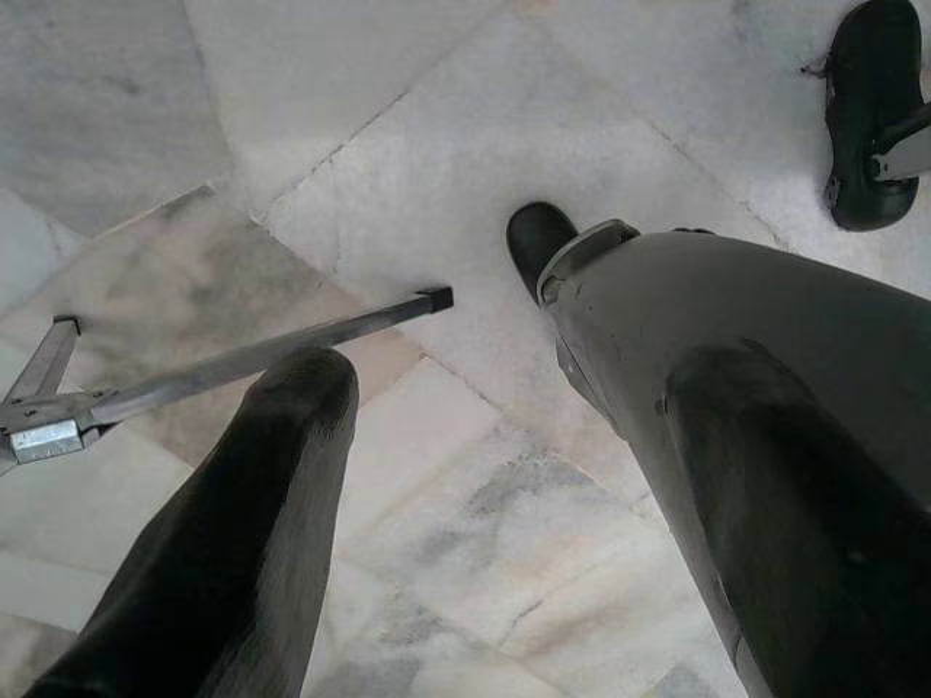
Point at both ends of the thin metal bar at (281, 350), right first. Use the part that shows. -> (452, 294) and (77, 416)
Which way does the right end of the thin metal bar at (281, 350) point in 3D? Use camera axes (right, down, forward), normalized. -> (0.61, -0.27, 0.75)
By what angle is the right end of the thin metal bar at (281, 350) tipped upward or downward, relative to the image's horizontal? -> 18 deg up.
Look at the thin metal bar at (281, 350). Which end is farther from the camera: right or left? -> Right.
